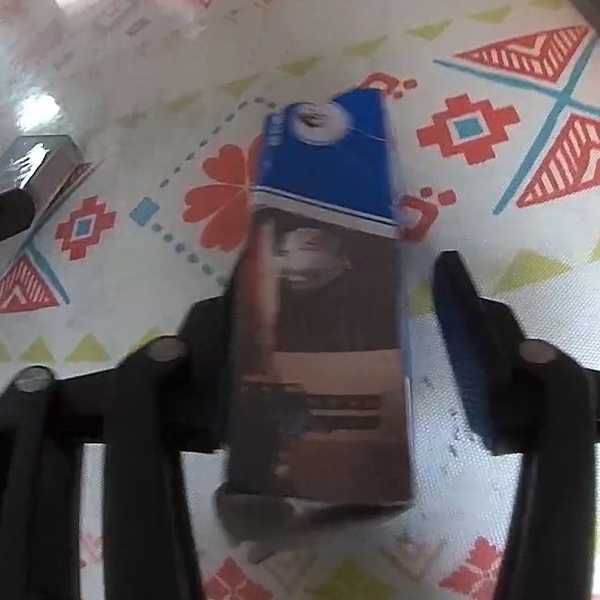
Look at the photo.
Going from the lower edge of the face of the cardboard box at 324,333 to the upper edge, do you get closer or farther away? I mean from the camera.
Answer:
Farther away.
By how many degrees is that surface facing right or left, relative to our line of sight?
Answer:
Left by 5°.
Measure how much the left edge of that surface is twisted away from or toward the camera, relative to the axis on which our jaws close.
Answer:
Away from the camera by 3°.
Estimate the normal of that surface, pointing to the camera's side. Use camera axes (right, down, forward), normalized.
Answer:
(-0.13, -0.34, -0.93)
